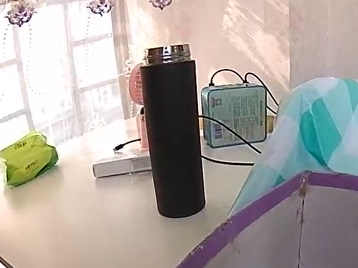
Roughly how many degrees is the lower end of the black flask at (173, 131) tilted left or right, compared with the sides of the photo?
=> Right by 5 degrees.
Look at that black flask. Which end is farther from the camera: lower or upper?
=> Lower.
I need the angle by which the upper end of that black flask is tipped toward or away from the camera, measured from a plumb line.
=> Away by 3 degrees.
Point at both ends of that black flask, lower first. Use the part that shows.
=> (182, 217) and (167, 45)
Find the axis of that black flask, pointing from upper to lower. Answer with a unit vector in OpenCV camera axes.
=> [0.10, 0.97, 0.24]
